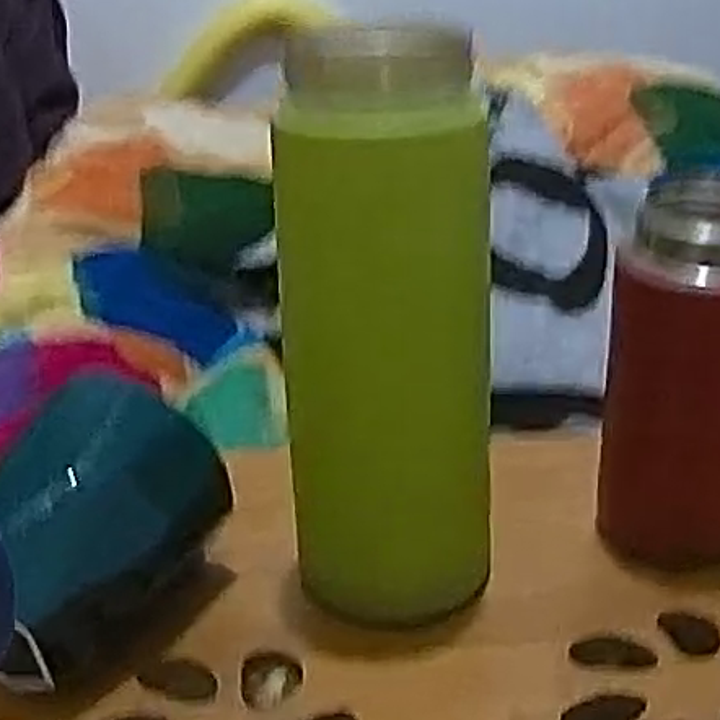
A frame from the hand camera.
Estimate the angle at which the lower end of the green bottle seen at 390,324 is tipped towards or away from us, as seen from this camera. Away by 26°.
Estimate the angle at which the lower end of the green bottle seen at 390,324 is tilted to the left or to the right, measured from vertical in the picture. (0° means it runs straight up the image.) Right by 2°.
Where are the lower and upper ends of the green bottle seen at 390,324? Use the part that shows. 403,625 and 381,23
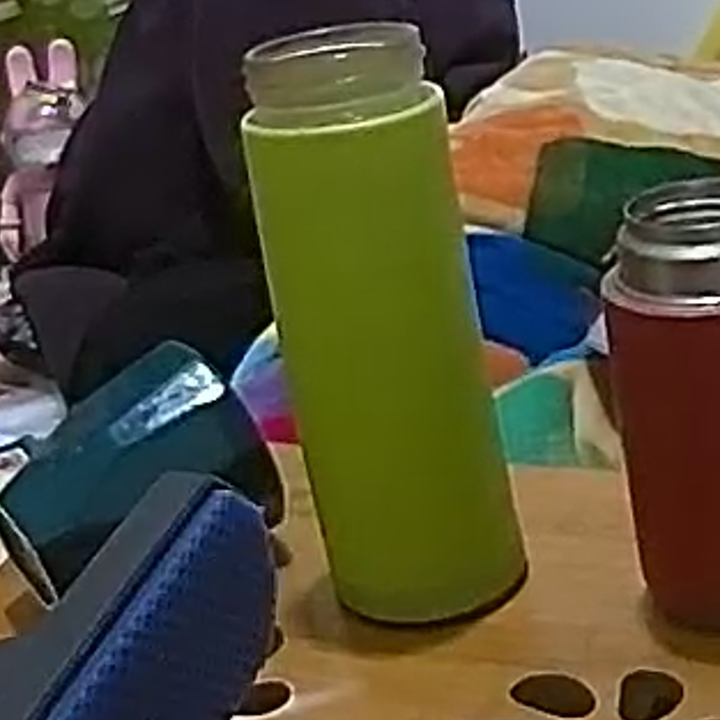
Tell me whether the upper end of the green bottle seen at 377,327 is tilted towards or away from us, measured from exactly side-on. Towards.
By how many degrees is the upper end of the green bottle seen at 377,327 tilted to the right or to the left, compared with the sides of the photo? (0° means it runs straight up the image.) Left by 11°.
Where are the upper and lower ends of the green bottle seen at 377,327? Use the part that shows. 329,29 and 440,622
